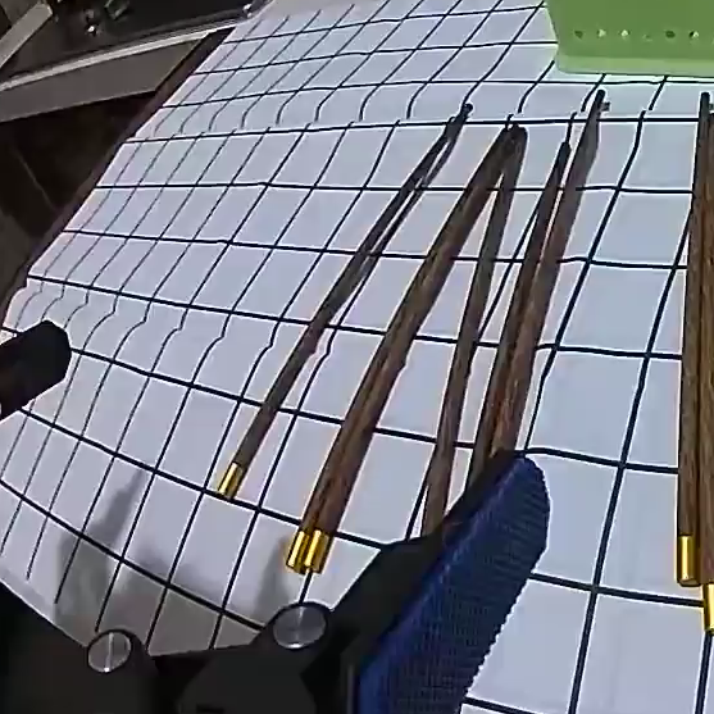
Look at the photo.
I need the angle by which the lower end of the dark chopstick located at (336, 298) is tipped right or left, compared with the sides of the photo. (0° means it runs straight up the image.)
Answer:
left by 33°
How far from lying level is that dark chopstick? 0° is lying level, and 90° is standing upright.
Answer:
1°
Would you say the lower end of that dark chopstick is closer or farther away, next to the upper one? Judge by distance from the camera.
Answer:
closer
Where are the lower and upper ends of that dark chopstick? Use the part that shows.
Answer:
(223, 495) and (471, 111)
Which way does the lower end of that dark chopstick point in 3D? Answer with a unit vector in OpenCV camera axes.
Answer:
[-0.51, 0.79, -0.36]
